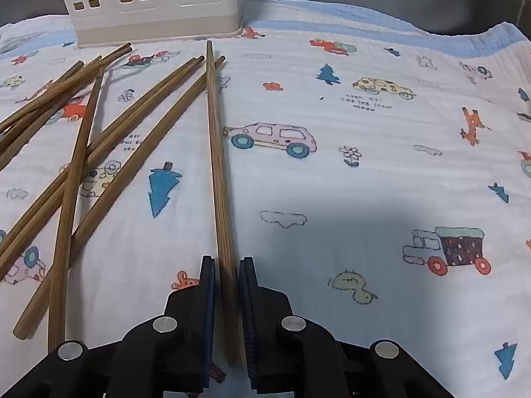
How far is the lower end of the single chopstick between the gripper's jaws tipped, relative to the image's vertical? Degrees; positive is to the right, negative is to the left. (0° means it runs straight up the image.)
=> 5
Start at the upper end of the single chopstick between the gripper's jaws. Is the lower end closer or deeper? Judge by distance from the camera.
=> Closer
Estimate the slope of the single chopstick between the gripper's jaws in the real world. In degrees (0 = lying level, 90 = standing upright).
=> 0°
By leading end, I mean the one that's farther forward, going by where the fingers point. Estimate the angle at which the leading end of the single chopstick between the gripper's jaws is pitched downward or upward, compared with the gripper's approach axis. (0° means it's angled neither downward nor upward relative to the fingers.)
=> 37° upward
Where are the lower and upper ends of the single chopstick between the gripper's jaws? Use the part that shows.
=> [236, 367] and [209, 40]
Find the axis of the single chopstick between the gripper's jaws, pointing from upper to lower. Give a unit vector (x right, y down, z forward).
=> (0.15, 0.81, -0.57)
